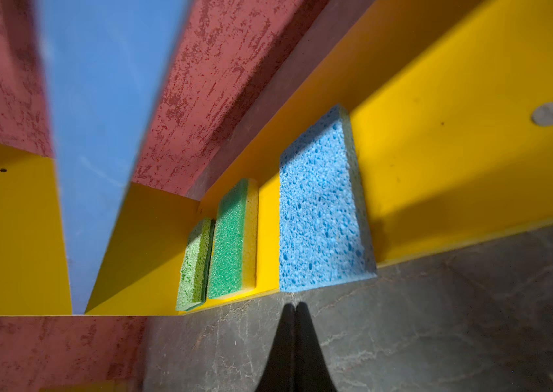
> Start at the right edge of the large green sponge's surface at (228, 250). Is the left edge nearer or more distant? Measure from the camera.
More distant.
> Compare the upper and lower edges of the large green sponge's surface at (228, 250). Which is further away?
The upper edge.
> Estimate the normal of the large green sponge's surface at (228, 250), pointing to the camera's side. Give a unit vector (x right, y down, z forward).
(-0.81, -0.26, -0.53)
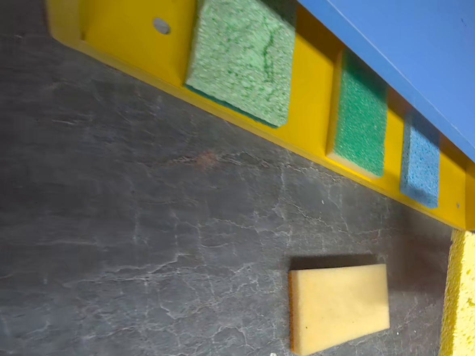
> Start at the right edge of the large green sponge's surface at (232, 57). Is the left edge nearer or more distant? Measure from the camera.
Nearer.
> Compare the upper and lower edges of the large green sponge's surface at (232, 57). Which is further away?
The upper edge.
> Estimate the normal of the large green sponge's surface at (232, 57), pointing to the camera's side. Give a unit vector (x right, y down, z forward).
(0.32, -0.25, -0.91)
